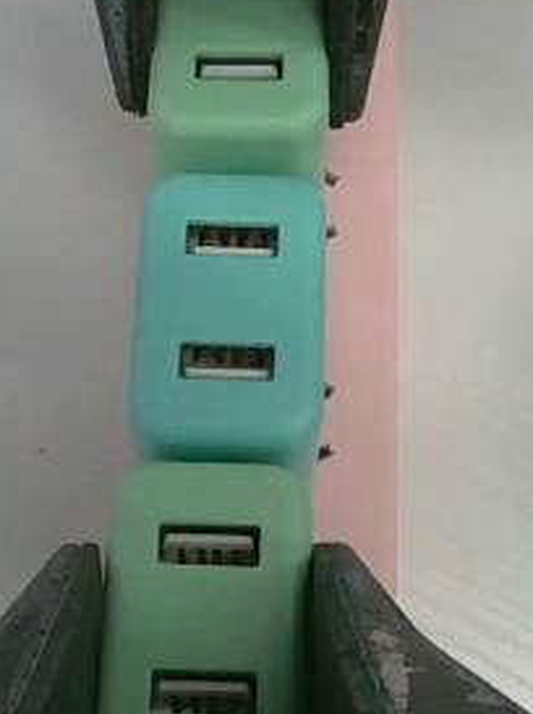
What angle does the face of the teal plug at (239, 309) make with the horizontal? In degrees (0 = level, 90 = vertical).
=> 3°
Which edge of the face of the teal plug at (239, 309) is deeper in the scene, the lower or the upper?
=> upper
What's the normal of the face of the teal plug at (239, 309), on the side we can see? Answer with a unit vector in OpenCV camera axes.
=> x=0.01, y=-0.39, z=-0.92
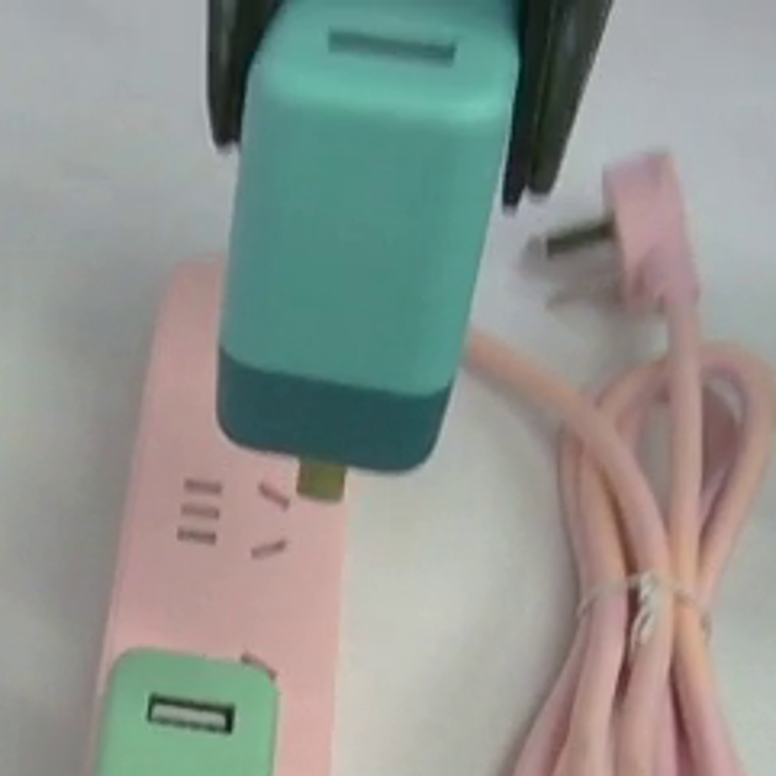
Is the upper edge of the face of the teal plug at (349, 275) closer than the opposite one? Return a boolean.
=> true
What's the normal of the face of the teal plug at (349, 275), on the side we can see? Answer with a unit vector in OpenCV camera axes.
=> x=-0.12, y=0.51, z=-0.85
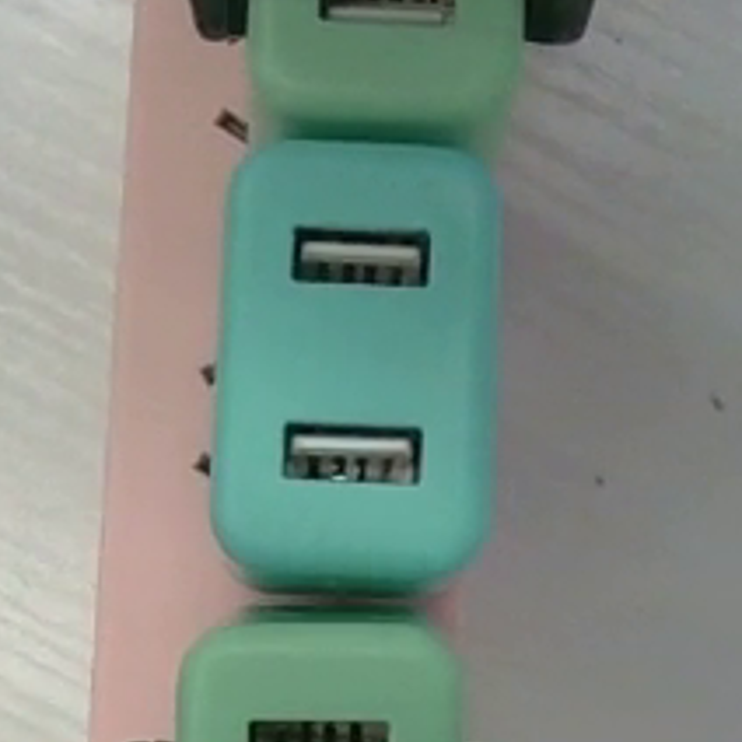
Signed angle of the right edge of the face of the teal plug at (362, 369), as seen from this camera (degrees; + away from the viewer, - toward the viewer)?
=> 6
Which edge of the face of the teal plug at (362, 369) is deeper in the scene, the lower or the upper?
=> upper
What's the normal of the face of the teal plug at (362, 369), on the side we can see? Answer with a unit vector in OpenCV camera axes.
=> x=0.11, y=-0.18, z=-0.98
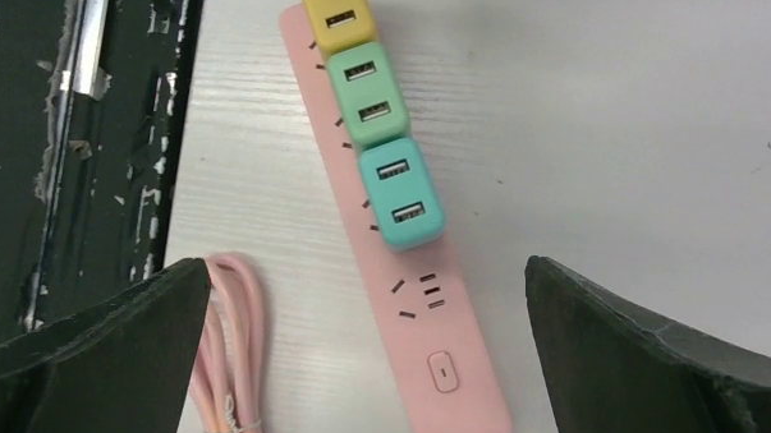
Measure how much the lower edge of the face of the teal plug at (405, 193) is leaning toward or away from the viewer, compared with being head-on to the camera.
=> toward by 8°
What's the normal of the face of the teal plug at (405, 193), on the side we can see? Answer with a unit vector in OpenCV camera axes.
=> x=-0.05, y=-0.10, z=-0.99
